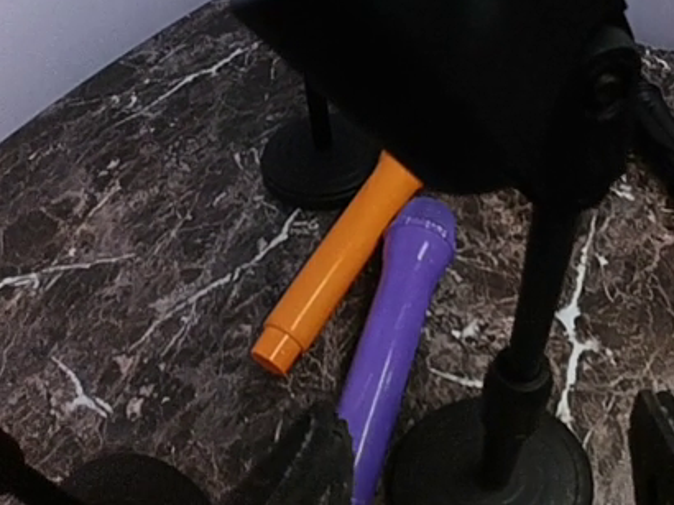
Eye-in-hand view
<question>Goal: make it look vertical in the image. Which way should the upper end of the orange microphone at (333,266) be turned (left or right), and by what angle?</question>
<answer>Turn it left by 35°</answer>
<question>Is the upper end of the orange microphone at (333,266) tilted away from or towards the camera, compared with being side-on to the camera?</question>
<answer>Away from the camera</answer>
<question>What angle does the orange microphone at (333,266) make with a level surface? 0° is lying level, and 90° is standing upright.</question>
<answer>4°</answer>
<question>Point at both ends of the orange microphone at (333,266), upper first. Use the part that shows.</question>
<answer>(404,165) and (264,367)</answer>
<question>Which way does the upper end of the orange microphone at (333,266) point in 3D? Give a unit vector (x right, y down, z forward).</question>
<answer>x=0.52, y=-0.73, z=0.45</answer>
